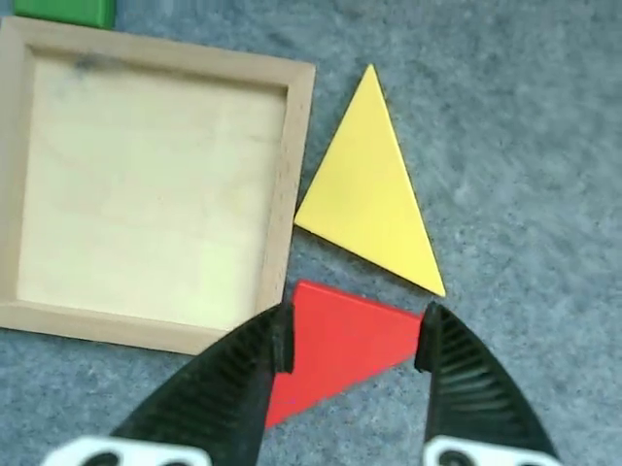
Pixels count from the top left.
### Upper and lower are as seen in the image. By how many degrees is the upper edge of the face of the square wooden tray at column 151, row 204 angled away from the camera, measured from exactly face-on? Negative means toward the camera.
-2

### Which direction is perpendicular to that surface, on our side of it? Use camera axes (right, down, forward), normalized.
(-0.03, 0.09, -1.00)

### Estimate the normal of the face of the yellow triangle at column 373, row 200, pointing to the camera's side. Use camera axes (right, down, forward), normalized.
(-0.04, 0.08, -1.00)

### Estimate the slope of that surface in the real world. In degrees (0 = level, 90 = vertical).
1°.

